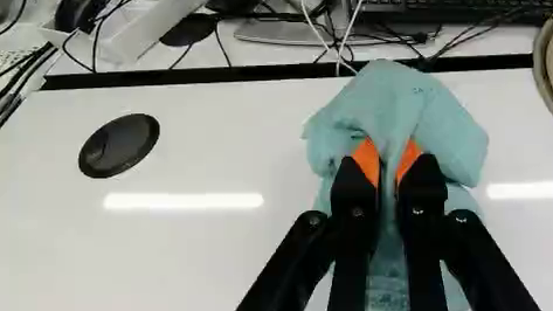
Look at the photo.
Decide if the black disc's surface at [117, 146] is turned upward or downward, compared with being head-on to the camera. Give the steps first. Normal (right, down, forward): x=-0.27, y=-0.49, z=-0.83
Result: upward
